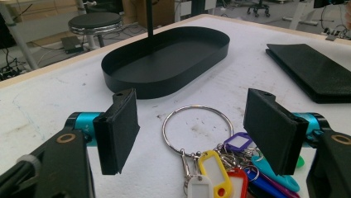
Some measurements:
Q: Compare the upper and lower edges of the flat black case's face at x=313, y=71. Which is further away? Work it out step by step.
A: Normal (right, down, forward): x=-0.01, y=-0.78, z=-0.62
Result: Upper.
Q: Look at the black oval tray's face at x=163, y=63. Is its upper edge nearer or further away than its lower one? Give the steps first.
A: Normal (right, down, forward): x=0.00, y=-0.78, z=-0.62
Result: Further away.
